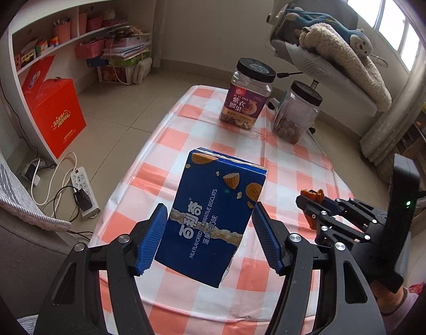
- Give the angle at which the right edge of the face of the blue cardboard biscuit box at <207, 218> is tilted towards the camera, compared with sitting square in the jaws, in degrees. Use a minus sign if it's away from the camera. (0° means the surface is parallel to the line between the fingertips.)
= 11
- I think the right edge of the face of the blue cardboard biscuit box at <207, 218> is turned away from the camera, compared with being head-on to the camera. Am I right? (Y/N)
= N
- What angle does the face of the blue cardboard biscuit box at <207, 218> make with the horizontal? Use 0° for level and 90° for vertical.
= 37°
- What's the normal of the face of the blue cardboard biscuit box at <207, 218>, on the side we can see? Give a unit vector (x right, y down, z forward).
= x=-0.17, y=-0.09, z=-0.98
